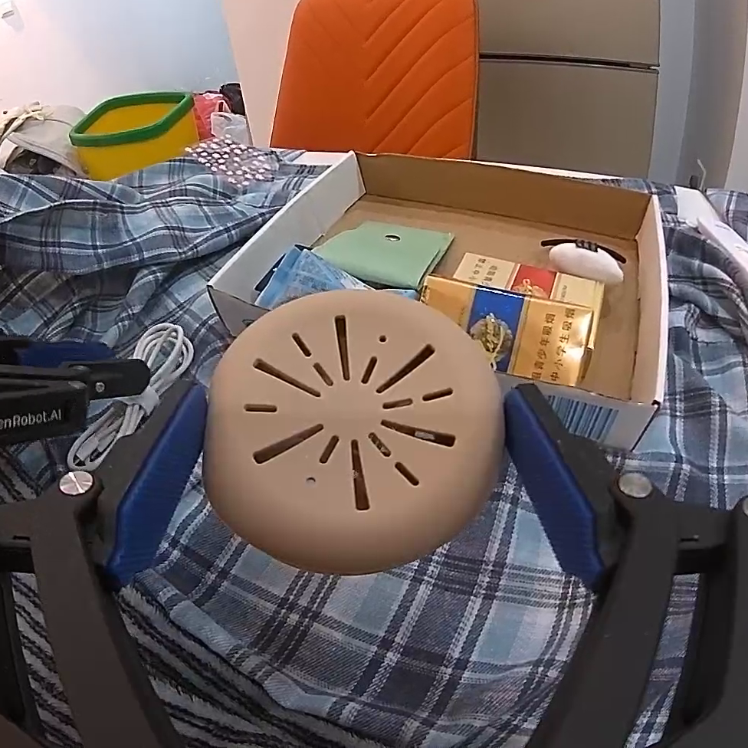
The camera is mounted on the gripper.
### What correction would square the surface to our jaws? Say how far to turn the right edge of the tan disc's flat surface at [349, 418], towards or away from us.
Turn it 2° away from us.

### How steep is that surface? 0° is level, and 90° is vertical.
15°.

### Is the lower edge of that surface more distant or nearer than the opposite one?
Nearer.

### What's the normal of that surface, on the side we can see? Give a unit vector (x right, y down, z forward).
(0.02, -0.46, -0.89)

